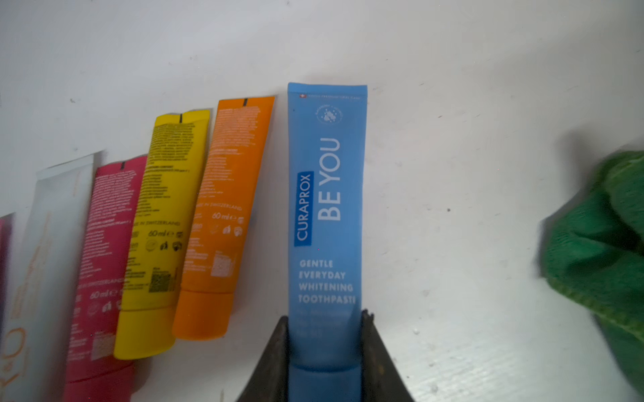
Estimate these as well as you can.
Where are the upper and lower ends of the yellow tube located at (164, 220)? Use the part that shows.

(185, 101) and (140, 358)

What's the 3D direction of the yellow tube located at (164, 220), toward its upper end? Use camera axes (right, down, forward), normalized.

[-0.04, -0.95, 0.31]

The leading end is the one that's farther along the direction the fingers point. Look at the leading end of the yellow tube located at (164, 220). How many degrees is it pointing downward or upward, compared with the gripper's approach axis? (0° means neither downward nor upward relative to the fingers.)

44 degrees up

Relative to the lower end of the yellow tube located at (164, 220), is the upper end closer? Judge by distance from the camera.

No

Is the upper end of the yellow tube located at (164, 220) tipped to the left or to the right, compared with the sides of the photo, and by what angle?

10 degrees right

